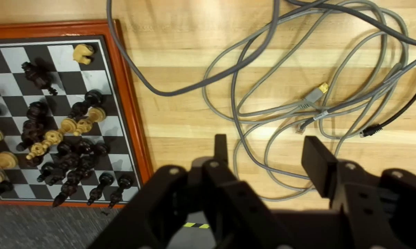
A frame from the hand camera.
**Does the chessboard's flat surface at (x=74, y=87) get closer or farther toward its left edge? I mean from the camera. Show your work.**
Normal (right, down, forward): [-0.12, 0.47, -0.87]
Result: farther

